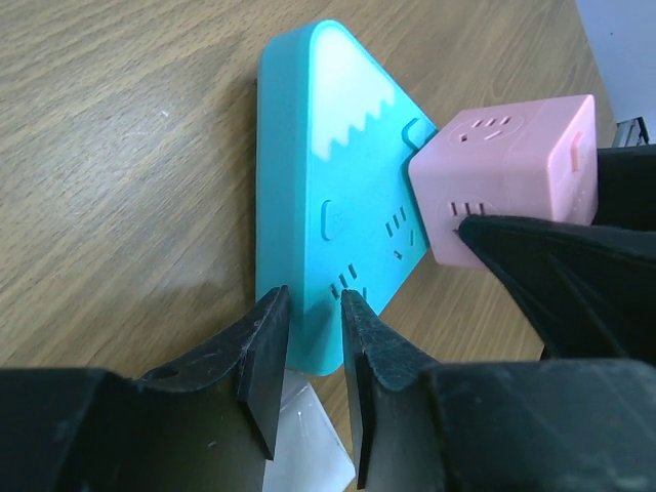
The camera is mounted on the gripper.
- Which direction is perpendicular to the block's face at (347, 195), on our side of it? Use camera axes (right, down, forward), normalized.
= [0.71, 0.09, -0.70]
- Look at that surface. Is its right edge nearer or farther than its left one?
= farther
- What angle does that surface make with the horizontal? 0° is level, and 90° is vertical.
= 12°
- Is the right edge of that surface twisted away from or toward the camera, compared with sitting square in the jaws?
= away from the camera
